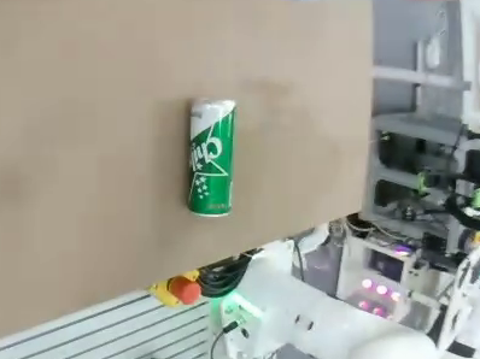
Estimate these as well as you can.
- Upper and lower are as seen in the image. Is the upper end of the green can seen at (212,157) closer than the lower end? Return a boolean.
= true
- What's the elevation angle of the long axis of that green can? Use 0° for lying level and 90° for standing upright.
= 2°
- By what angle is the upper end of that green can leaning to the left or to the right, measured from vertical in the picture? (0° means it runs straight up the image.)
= to the right by 4°
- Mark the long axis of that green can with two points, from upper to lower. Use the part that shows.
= (216,98) and (207,216)
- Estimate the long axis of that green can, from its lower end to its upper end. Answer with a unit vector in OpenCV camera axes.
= [0.11, -0.97, -0.21]
